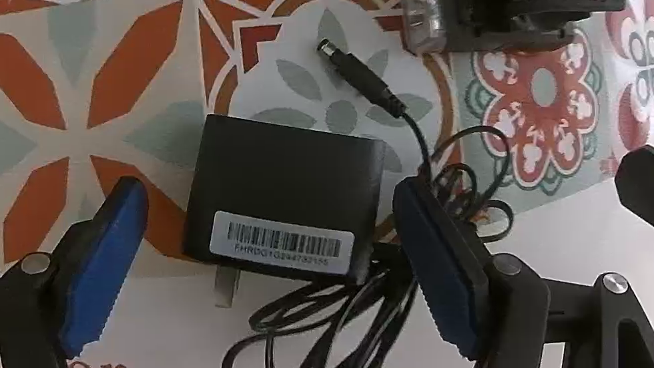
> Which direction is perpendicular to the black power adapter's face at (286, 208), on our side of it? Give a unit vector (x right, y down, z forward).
[0.12, 0.00, -0.99]
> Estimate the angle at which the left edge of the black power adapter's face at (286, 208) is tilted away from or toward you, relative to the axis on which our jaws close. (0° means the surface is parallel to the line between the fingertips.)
2° away
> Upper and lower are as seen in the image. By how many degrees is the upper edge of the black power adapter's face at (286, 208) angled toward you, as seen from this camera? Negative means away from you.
3
